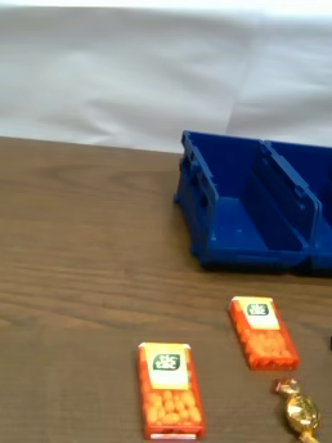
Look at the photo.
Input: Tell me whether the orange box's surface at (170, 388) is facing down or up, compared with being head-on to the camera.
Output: up
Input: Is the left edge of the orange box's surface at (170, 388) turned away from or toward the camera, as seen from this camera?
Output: toward
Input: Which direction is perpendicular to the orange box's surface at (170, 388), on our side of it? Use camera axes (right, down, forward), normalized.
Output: (0.15, -0.83, -0.53)
